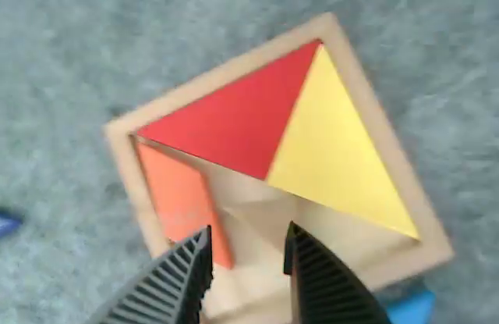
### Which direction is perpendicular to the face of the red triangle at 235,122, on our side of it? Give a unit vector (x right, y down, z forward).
[-0.18, -0.13, -0.98]

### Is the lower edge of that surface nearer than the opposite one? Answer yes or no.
yes

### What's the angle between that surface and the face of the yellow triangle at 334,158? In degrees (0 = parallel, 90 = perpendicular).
3 degrees

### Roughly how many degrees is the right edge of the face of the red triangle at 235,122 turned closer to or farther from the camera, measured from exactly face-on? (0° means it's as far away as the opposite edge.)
13 degrees closer to the camera

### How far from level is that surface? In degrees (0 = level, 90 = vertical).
1 degree

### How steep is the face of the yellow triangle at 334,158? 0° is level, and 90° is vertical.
3 degrees

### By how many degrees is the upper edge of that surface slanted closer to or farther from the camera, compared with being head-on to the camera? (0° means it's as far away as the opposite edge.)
8 degrees farther from the camera

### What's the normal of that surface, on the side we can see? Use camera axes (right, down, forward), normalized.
[-0.12, -0.13, -0.98]

